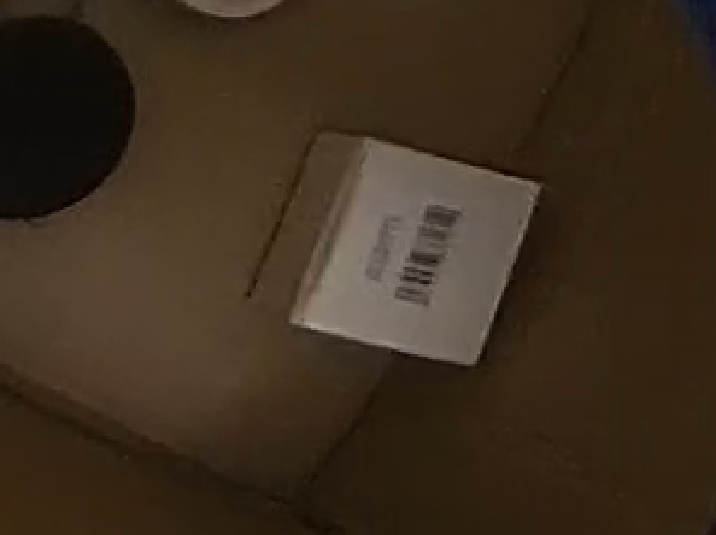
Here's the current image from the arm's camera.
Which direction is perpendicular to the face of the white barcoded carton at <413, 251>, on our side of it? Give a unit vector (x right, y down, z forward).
(0.29, 0.09, -0.95)
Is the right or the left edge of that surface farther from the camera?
right
